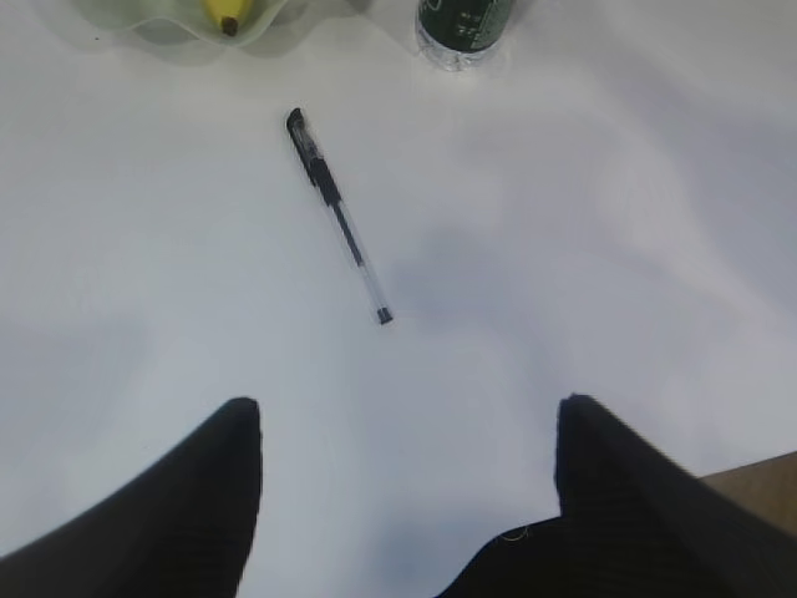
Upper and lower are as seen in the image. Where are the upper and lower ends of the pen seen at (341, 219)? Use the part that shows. (290, 111) and (389, 322)
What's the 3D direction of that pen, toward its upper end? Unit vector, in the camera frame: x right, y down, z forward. (-0.43, -0.90, 0.08)
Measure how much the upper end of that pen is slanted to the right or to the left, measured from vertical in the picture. left by 25°
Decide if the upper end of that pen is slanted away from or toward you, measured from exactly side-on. away
